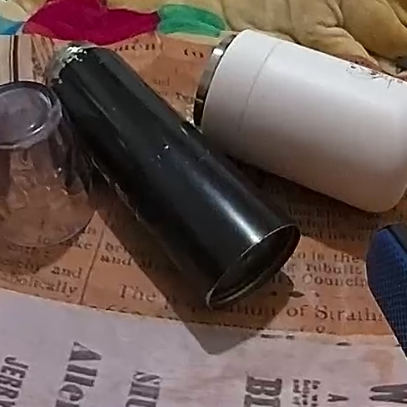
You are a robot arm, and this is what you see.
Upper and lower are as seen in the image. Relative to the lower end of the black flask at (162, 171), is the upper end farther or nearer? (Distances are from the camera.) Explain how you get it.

Ends: upper (60, 57); lower (265, 283)
Axis, lower to upper (right, down, forward): [-0.60, -0.65, 0.46]
Result: farther

